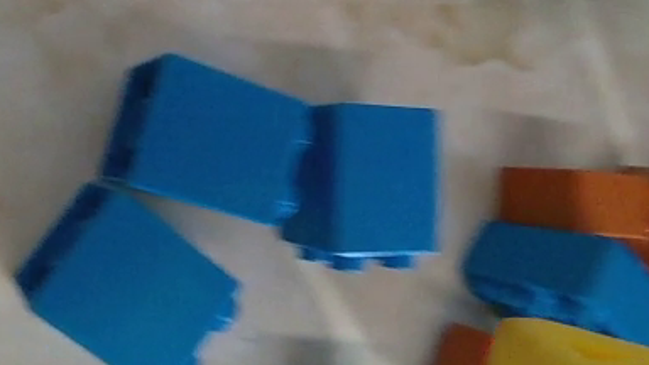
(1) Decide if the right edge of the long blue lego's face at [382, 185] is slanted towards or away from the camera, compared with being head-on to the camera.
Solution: Away from the camera
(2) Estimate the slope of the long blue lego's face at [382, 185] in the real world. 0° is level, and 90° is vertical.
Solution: 2°
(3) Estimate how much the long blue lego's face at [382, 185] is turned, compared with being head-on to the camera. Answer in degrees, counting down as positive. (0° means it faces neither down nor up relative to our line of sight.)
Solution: 2
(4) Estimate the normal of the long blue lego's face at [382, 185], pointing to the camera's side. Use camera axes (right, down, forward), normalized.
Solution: x=0.49, y=0.03, z=-0.87
